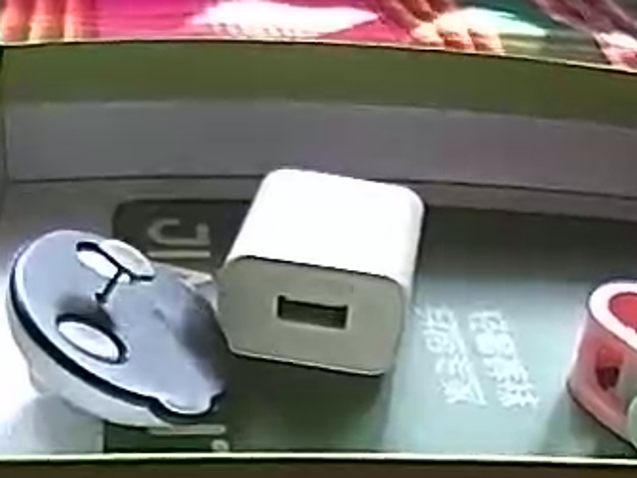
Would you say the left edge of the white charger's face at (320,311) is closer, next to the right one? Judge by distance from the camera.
no
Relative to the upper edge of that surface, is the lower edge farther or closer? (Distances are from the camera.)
farther
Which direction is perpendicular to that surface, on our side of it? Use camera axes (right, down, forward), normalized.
(-0.13, 0.38, -0.92)
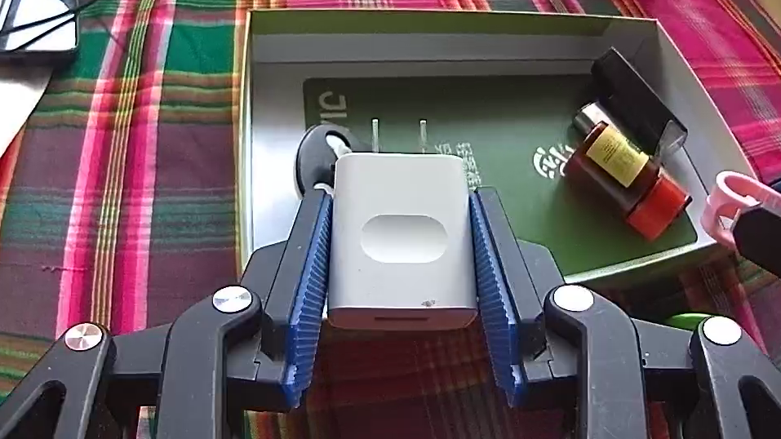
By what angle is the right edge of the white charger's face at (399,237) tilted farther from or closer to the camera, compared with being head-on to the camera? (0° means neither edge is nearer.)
4° farther
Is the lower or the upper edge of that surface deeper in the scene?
upper
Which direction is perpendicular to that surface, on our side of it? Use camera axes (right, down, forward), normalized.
(0.05, -0.38, -0.92)
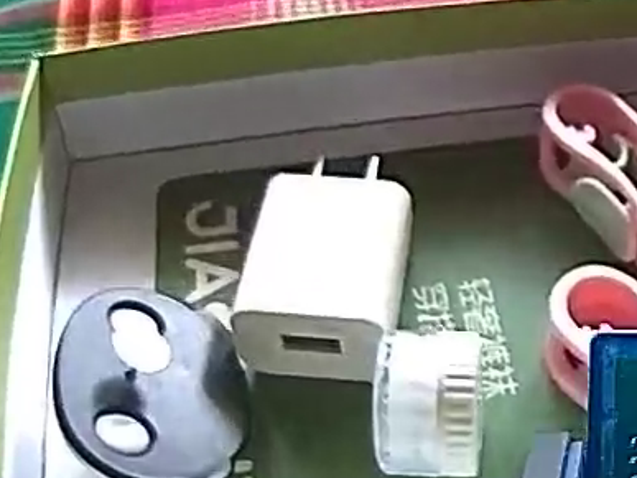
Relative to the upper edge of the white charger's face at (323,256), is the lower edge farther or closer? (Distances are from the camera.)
closer
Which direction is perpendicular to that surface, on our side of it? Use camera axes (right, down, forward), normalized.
(-0.09, -0.67, -0.73)
